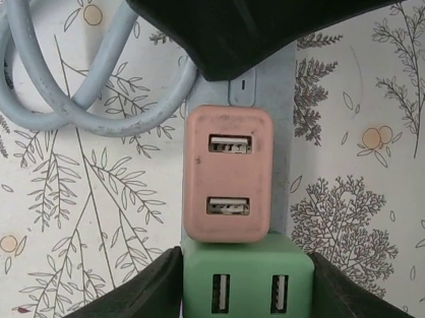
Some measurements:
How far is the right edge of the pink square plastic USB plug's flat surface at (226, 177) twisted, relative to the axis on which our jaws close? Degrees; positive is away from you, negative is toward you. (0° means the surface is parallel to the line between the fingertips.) 9
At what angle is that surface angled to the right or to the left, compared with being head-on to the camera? 5° right.
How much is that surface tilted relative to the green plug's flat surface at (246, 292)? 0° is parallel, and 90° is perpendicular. 1°.
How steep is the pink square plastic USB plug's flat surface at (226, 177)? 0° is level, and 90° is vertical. 1°.
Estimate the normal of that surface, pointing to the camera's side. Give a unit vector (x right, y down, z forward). [0.06, -0.03, -1.00]
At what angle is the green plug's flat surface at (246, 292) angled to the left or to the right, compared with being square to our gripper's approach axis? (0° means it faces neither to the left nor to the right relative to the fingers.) 11° right.
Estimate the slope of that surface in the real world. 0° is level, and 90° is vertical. 2°.
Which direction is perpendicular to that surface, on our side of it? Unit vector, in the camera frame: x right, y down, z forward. [0.05, -0.01, -1.00]
